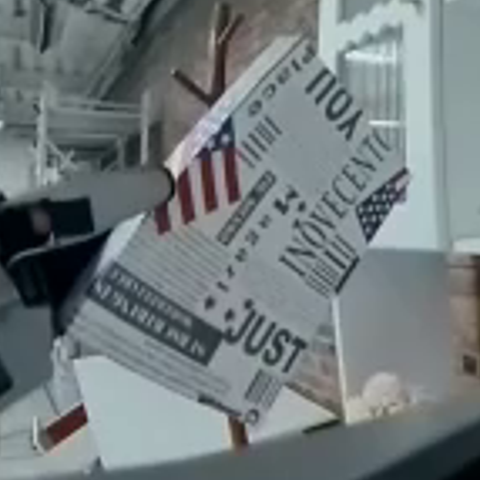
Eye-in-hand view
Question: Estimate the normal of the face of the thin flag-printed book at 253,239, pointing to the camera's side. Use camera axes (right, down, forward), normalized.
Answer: x=0.37, y=0.17, z=-0.91

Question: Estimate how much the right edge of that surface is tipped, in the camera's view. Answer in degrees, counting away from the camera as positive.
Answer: 23

